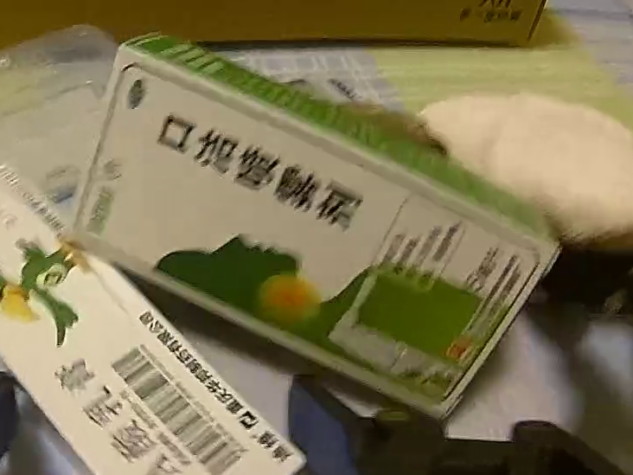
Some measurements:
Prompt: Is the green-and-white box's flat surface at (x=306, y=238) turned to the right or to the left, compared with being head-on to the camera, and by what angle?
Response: 7 degrees to the left

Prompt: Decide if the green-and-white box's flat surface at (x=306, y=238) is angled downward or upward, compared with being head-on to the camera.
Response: downward

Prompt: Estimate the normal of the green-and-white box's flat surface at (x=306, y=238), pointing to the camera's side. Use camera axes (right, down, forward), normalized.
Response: (-0.10, 0.35, -0.93)

